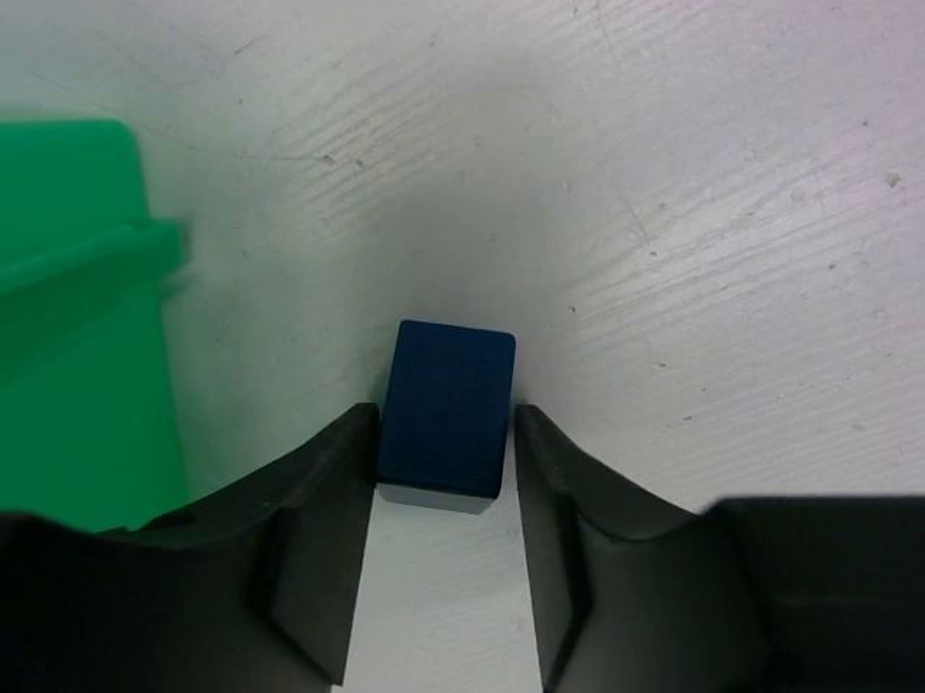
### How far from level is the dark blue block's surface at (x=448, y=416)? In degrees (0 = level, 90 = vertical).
34 degrees

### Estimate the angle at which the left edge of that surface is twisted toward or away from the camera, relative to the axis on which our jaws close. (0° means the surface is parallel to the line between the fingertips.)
toward the camera by 1 degree

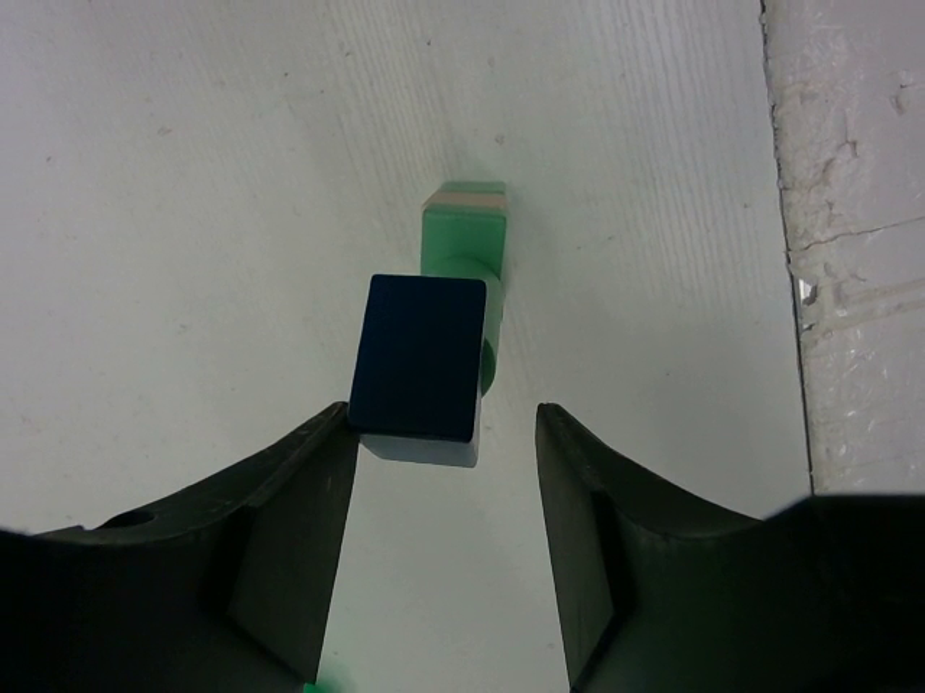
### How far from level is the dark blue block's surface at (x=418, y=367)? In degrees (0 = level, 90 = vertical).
44 degrees

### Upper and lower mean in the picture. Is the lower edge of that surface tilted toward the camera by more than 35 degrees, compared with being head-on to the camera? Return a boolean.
false

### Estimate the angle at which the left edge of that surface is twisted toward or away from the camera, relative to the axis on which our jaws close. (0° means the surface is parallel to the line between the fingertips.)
away from the camera by 3 degrees

